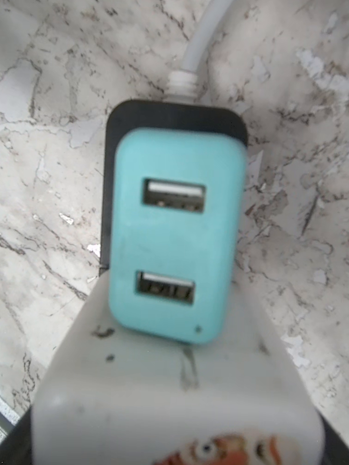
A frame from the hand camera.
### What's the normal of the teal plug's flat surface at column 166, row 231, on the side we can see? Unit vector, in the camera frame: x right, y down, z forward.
[-0.13, 0.17, -0.98]

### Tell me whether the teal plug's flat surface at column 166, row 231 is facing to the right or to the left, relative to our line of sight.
To the left.

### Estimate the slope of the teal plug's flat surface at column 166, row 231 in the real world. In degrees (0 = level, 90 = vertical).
6 deg.

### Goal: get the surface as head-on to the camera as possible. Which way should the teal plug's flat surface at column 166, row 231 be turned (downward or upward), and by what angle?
Turn it upward by 10 deg.

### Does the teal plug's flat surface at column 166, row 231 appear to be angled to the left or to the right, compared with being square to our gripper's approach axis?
To the left.

